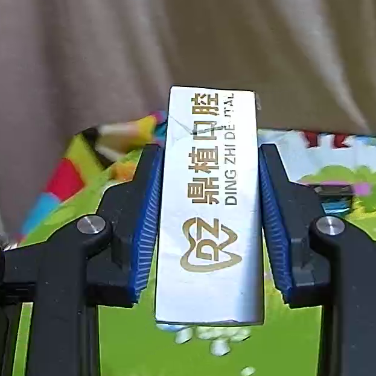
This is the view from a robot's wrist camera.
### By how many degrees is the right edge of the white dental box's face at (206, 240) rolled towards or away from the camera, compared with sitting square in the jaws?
1° away

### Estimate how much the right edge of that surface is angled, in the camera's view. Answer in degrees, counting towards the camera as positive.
-2

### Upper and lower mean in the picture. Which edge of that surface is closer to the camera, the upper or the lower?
lower

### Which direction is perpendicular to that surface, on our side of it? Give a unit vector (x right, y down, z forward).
[-0.01, -0.30, -0.95]

